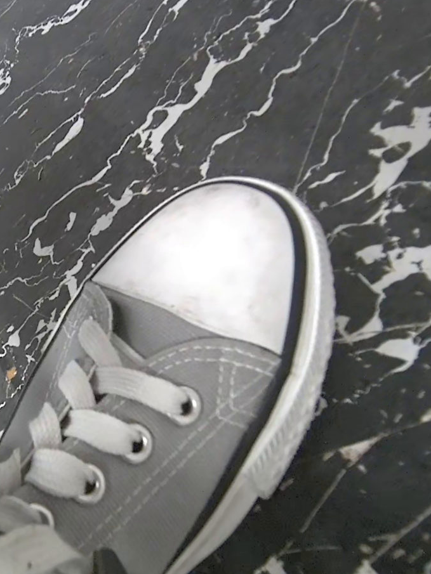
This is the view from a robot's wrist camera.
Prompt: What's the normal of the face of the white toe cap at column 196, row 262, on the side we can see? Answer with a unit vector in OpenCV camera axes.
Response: (-0.26, -0.54, -0.80)

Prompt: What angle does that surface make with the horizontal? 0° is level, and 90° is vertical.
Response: 6 degrees

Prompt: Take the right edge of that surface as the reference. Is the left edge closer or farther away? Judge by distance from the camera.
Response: farther away

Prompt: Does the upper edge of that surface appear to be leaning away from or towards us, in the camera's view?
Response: away

